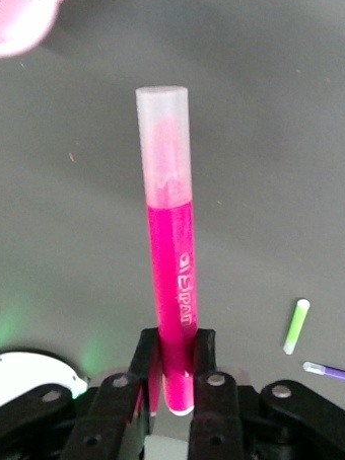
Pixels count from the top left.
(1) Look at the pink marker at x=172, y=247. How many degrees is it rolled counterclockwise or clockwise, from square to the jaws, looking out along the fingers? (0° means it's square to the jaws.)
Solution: 0 degrees
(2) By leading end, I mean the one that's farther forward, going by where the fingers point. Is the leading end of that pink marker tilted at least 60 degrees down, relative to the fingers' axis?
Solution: yep
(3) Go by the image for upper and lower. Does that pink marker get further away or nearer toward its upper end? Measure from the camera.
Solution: nearer
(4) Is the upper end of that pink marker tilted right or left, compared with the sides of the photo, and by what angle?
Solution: 3 degrees left
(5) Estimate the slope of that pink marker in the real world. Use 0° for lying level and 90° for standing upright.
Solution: 21 degrees
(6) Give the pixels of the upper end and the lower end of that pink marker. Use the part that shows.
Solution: x=163, y=86 and x=183, y=414
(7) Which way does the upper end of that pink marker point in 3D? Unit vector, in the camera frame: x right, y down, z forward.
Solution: [-0.05, -0.92, -0.39]
